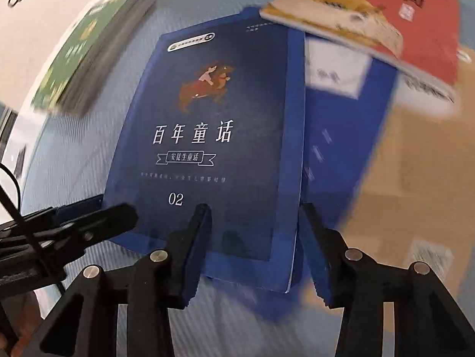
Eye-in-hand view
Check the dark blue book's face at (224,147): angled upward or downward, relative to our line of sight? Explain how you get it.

Normal (right, down, forward): (-0.34, -0.26, -0.90)
Result: Upward.

